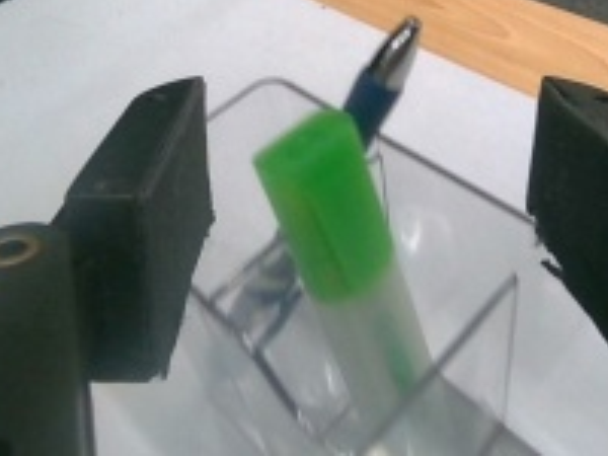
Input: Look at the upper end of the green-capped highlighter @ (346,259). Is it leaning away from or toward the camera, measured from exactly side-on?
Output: Toward.
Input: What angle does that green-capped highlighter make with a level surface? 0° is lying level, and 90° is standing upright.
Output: 73°.
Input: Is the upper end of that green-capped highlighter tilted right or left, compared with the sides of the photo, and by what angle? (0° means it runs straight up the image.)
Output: 20° left.
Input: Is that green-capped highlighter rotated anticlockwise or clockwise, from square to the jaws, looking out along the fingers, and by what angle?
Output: 18° anticlockwise.
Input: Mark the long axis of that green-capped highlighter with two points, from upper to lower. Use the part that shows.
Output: (295,120) and (402,414)
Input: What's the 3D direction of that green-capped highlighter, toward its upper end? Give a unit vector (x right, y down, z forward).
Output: (-0.30, -0.77, -0.57)
